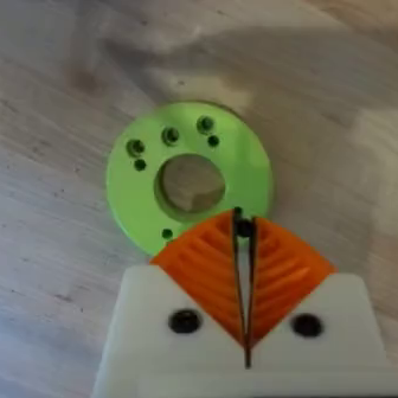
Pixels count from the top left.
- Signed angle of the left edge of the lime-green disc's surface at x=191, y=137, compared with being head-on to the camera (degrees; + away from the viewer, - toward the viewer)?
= 4
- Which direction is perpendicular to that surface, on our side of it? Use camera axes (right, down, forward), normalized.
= (-0.06, 0.27, -0.96)
